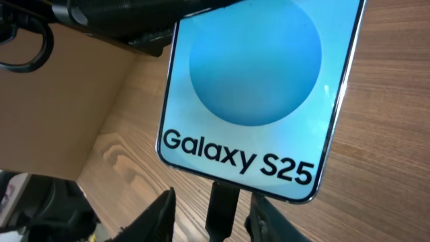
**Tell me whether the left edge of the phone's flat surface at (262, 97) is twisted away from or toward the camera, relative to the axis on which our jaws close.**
away from the camera

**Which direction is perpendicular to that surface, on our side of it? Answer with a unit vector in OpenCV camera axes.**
(-0.32, 0.01, -0.95)

